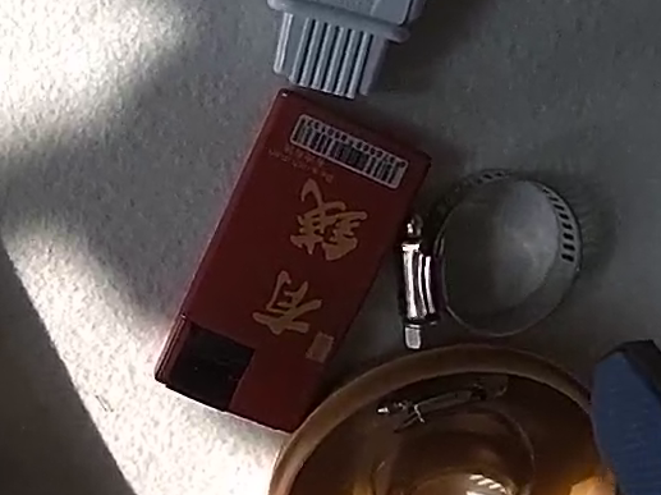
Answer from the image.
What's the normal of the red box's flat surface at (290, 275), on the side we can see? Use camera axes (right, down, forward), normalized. [0.14, 0.28, -0.95]
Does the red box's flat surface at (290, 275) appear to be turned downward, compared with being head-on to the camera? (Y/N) Y
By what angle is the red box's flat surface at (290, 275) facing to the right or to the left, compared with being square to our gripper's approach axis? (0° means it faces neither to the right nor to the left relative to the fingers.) 3 deg right
